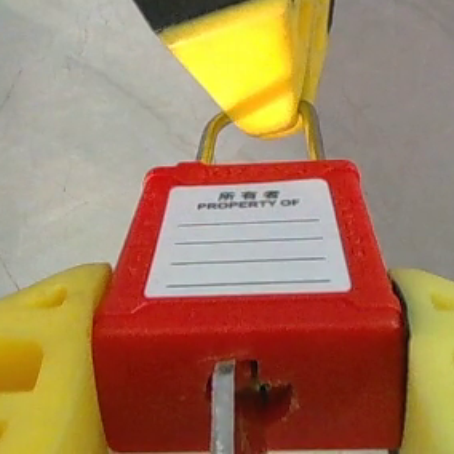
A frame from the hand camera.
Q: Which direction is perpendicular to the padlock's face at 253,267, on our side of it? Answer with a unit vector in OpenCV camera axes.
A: (-0.07, -0.85, -0.53)
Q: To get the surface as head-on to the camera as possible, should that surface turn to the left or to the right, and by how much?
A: Turn it right by 5 deg.
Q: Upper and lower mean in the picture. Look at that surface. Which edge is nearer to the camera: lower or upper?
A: Lower.
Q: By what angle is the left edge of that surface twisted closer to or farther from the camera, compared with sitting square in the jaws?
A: Farther by 3 deg.
